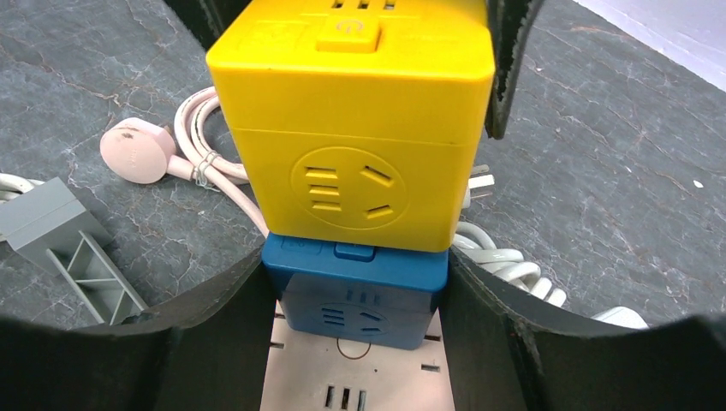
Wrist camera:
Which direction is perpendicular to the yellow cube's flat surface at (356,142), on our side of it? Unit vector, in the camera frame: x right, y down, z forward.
[-0.14, 0.74, -0.66]
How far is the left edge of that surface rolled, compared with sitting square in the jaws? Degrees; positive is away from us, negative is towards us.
8
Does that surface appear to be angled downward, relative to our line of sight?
yes
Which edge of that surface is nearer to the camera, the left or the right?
right
